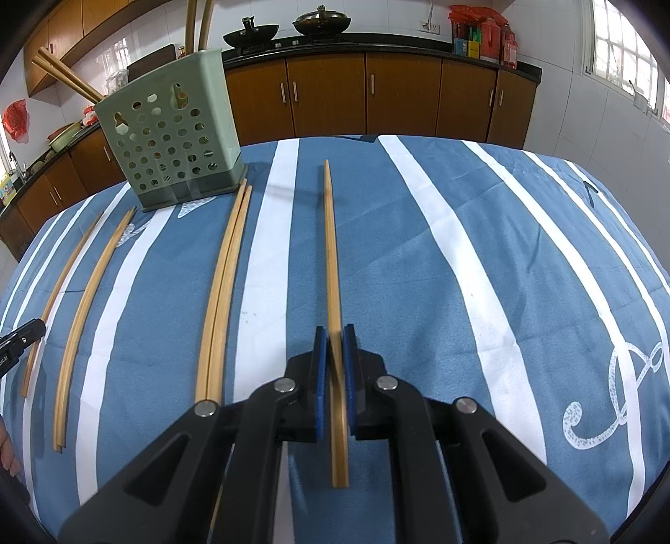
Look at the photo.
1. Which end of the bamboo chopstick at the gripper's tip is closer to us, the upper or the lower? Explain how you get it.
Ends: upper (326, 160); lower (342, 487)
Axis, lower to upper (right, down, forward): x=-0.04, y=-0.76, z=0.65
Result: the lower end
